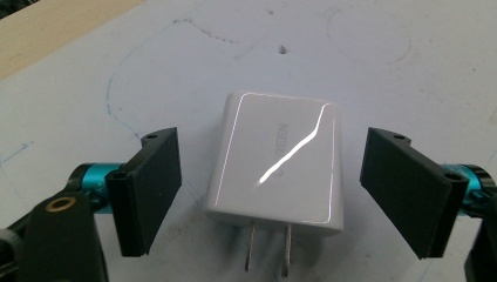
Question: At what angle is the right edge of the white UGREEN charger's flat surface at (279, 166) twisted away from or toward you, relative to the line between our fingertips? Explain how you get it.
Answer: Normal (right, down, forward): (-0.03, -0.44, -0.90)
Line between the fingertips: (1.00, 0.00, 0.00)
Result: Toward by 1°

